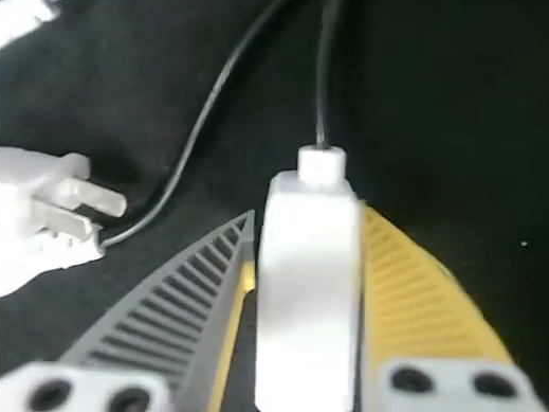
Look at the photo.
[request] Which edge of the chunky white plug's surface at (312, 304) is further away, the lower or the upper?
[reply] lower
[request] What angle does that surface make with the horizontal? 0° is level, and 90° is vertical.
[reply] 14 degrees
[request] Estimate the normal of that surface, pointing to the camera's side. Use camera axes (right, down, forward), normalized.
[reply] x=-0.12, y=0.17, z=-0.98
